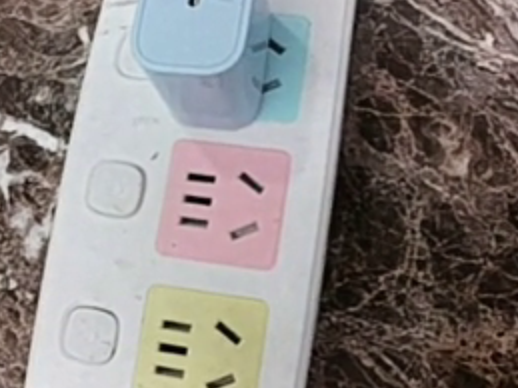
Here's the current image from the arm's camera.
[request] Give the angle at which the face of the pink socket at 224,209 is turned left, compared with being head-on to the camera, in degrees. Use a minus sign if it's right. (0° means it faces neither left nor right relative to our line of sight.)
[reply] 8
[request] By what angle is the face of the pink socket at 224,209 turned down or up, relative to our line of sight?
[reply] 11 deg up
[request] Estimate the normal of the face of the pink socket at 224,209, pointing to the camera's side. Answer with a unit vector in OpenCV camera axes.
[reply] [-0.08, -0.21, -0.97]
